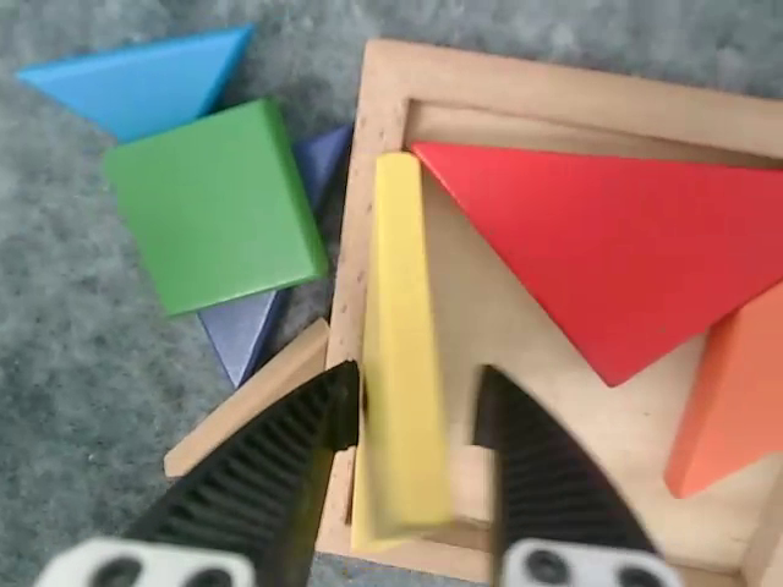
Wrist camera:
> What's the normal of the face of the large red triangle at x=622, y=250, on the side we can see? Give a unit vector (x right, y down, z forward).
(-0.09, 0.27, -0.96)
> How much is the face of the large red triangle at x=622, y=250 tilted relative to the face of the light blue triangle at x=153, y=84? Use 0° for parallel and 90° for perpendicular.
4 degrees
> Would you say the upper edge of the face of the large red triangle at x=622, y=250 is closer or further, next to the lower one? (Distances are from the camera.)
closer
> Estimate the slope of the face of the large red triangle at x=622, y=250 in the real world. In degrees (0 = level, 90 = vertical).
1 degree
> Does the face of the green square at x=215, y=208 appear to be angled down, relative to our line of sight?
yes
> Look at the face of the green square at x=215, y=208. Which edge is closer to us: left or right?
right
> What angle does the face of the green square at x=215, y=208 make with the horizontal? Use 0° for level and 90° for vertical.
1 degree
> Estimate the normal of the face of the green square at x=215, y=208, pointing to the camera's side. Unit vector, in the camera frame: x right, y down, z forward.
(-0.12, 0.27, -0.95)
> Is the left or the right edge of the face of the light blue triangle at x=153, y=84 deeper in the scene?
left
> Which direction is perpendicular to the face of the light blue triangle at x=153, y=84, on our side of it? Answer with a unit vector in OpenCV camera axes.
(-0.08, 0.34, -0.94)
